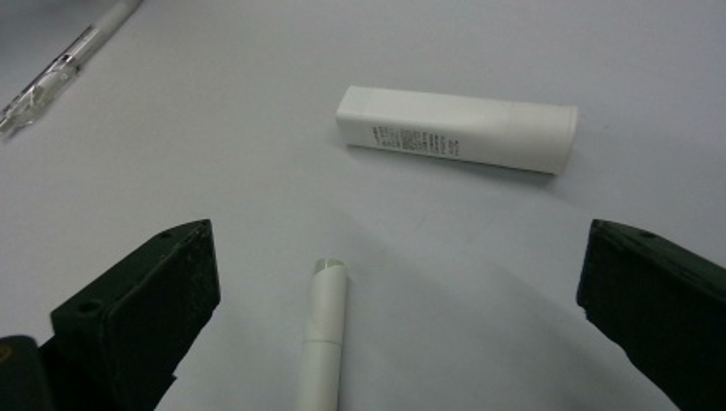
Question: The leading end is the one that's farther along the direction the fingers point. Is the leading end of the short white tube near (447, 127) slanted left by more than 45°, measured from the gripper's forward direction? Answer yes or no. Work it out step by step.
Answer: Ends: left (336, 113); right (571, 142)
Axis, right to left (right, down, forward): x=-0.91, y=-0.20, z=0.37
Fingers: x=-0.01, y=-0.31, z=0.95
Result: Yes.

